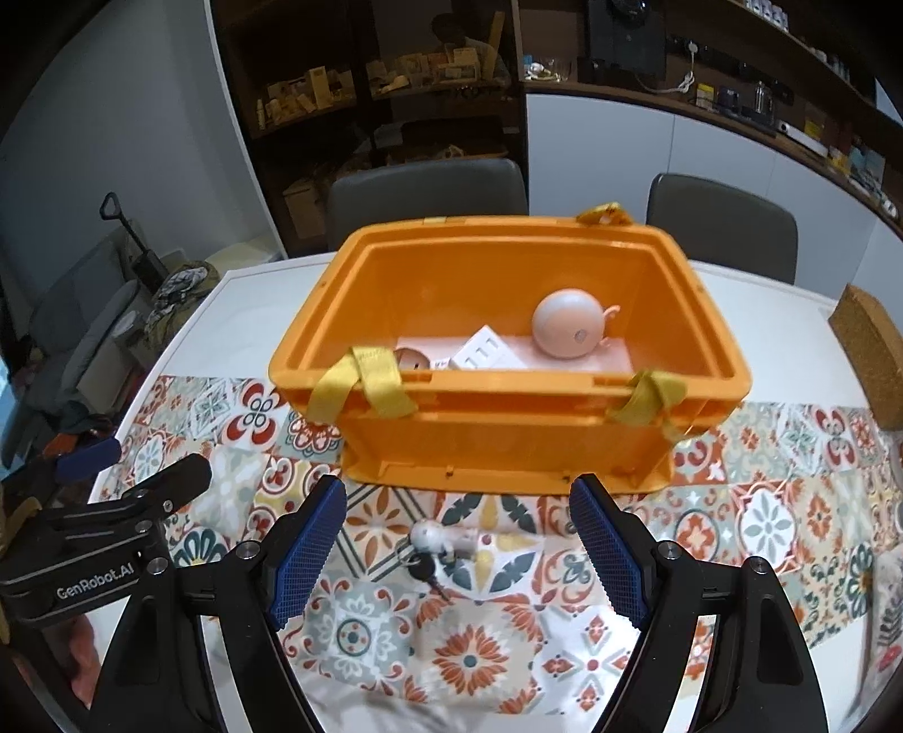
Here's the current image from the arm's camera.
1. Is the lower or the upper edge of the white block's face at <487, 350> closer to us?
the lower edge
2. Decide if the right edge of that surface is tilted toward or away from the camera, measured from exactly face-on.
away from the camera
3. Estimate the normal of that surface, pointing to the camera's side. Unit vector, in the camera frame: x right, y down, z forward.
[0.17, -0.32, -0.93]
